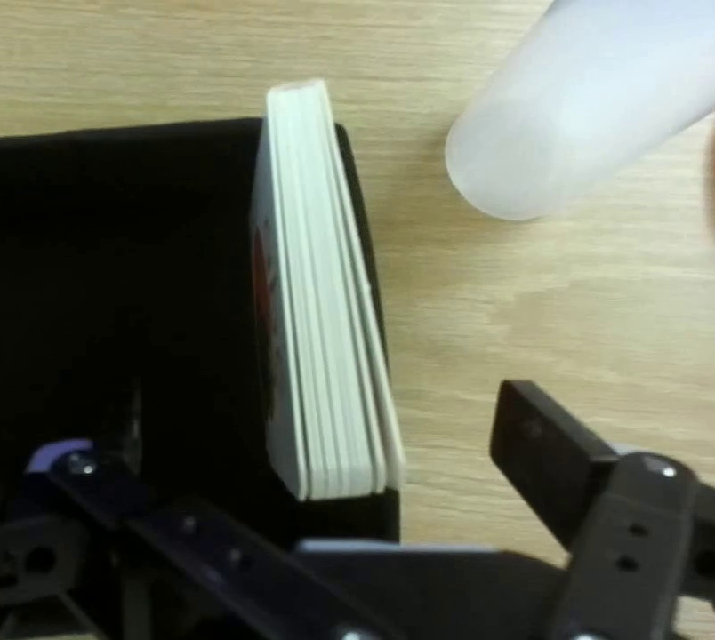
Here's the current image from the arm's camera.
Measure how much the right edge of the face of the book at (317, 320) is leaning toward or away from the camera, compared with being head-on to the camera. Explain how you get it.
Normal (right, down, forward): x=0.18, y=-0.10, z=-0.98
Result: Away by 7°.
